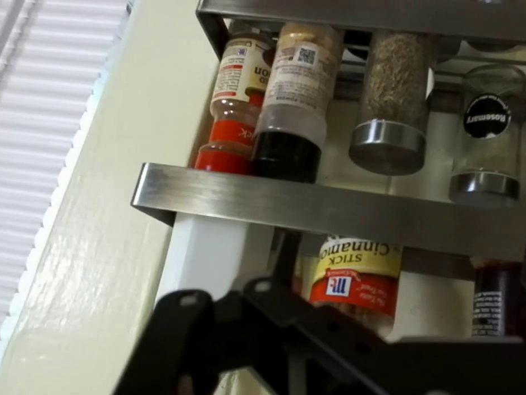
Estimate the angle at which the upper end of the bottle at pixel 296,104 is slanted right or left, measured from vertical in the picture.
12 degrees right
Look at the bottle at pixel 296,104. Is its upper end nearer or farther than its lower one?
Farther
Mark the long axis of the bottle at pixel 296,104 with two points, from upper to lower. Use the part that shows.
314,22 and 280,180
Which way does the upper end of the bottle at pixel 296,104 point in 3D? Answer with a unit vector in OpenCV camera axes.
(0.21, -0.95, 0.22)
